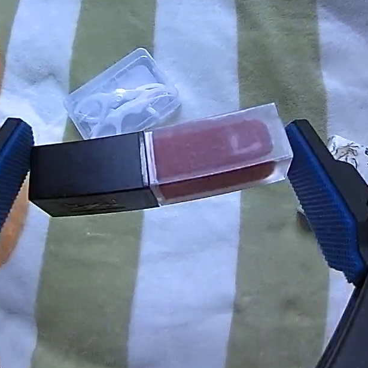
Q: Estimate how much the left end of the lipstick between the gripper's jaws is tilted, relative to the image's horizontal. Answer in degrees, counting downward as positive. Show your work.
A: Ends: left <27, 184>; right <289, 139>
Result: 10
